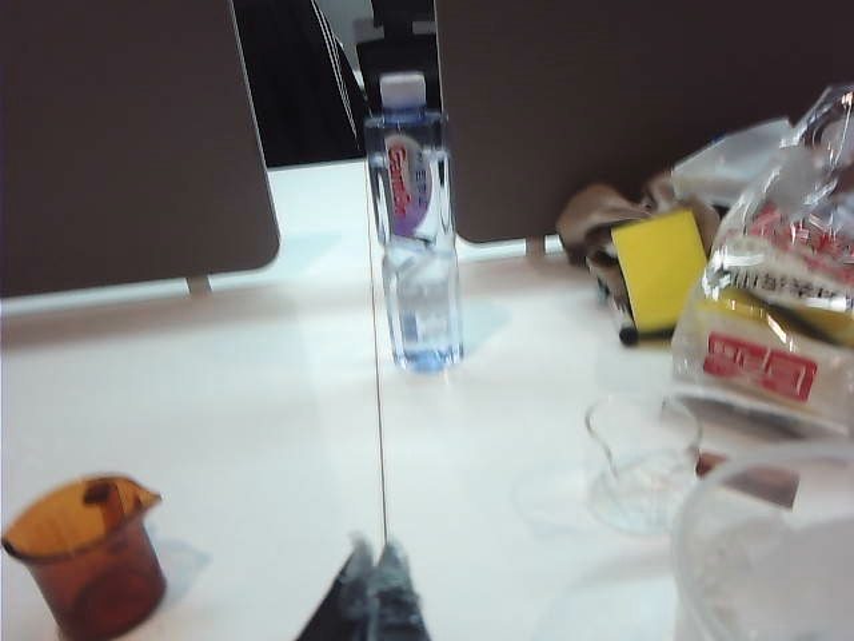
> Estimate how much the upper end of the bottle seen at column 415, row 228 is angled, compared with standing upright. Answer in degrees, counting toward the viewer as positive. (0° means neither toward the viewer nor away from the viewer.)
0
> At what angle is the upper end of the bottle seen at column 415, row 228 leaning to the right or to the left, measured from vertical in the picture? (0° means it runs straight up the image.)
4 deg left
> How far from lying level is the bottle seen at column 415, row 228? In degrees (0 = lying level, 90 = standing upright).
89 deg
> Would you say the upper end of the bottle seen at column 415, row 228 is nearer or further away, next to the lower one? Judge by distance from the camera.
nearer
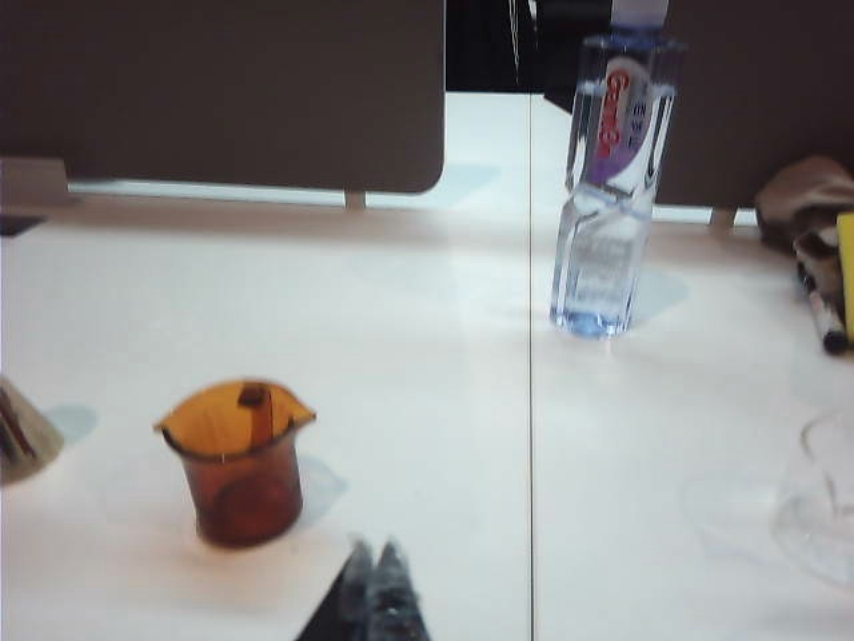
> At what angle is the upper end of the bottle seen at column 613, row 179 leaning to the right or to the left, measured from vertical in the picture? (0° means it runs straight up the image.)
9 deg right
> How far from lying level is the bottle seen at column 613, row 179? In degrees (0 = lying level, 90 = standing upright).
90 deg
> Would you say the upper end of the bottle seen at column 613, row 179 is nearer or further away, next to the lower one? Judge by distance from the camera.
nearer
